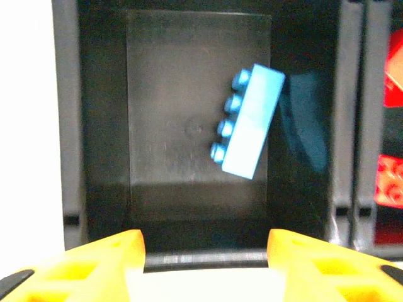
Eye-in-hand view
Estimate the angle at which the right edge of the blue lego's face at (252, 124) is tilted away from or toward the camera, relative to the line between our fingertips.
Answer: Away by 1°
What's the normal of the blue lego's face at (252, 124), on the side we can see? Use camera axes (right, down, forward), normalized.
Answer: (0.00, 0.10, -1.00)
